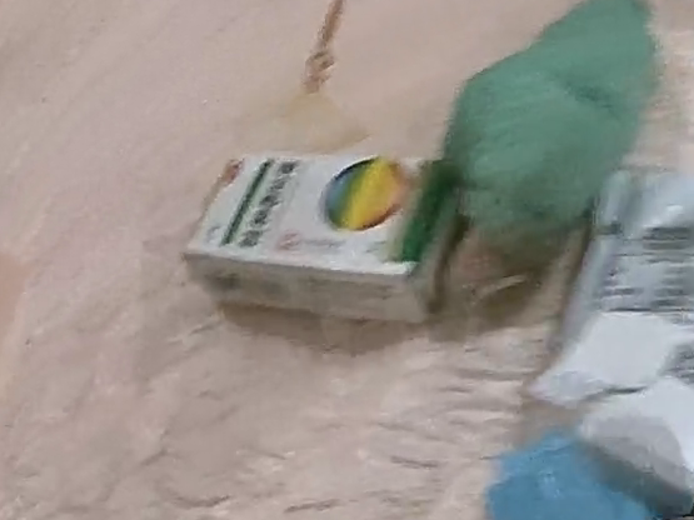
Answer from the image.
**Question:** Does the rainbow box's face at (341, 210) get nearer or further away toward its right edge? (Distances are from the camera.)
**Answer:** Nearer.

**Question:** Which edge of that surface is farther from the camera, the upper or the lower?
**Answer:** The upper edge.

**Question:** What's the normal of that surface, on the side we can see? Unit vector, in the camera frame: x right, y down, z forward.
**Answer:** x=-0.36, y=-0.60, z=-0.72

